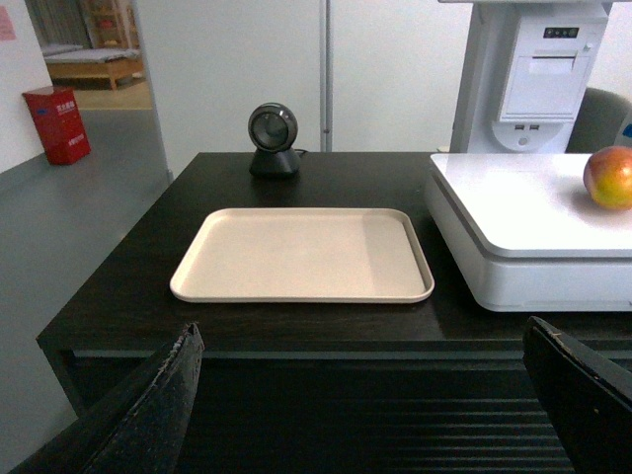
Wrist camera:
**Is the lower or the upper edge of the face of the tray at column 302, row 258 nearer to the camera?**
The lower edge.

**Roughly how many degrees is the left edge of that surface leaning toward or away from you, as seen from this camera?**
4 deg away from me.

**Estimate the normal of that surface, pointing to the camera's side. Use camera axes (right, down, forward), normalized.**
x=-0.02, y=-0.87, z=-0.50

